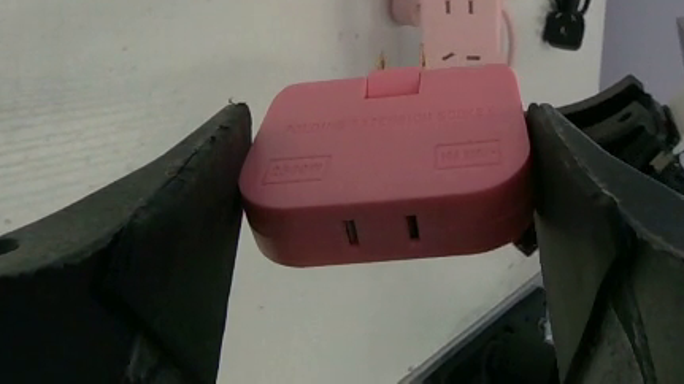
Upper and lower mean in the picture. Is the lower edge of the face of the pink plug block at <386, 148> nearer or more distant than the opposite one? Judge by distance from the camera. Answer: nearer
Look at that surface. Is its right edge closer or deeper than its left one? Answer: closer
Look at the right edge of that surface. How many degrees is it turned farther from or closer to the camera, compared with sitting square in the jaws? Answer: 6° closer
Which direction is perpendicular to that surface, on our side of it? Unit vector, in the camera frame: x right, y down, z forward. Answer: (-0.18, -0.71, -0.68)
